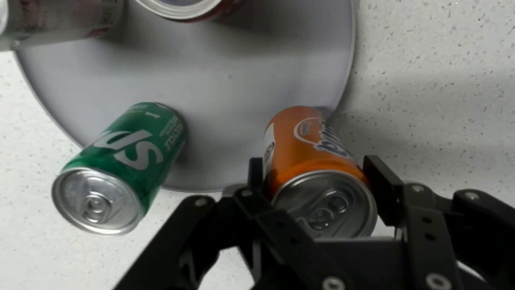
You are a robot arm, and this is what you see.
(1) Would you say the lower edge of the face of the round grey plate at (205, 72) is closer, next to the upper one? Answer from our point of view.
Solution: no
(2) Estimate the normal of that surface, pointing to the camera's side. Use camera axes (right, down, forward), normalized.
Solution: x=-0.04, y=0.43, z=-0.90
